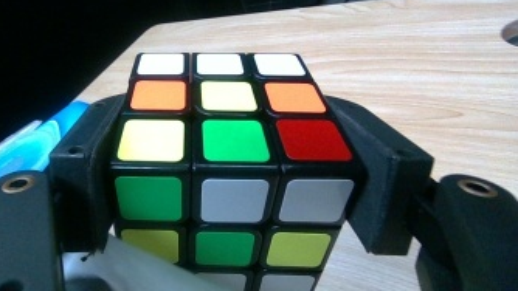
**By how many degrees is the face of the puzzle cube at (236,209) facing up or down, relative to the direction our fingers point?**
Down by 12°.

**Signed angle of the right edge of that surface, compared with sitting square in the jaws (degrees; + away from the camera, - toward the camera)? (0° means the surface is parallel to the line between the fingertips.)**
1

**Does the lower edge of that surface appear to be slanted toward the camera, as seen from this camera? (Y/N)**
N

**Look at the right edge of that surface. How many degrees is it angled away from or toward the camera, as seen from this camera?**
Away by 10°.

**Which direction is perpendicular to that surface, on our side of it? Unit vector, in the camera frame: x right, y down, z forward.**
(0.18, 0.59, -0.79)

